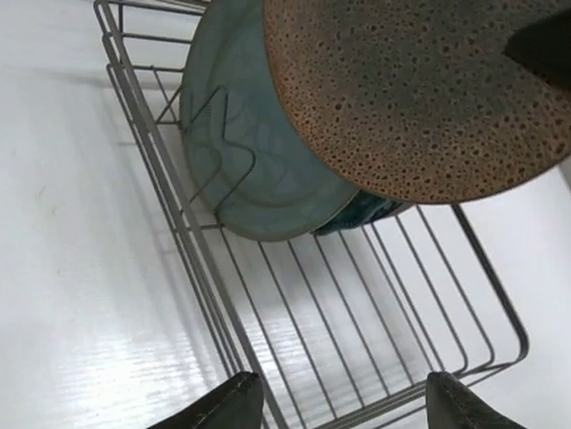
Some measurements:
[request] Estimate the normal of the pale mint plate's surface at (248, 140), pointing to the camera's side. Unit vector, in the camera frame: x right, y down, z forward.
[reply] (-0.63, -0.08, -0.77)
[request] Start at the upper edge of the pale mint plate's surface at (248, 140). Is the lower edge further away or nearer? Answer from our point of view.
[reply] Nearer.
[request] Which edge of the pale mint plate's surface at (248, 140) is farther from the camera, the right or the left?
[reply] The left edge.
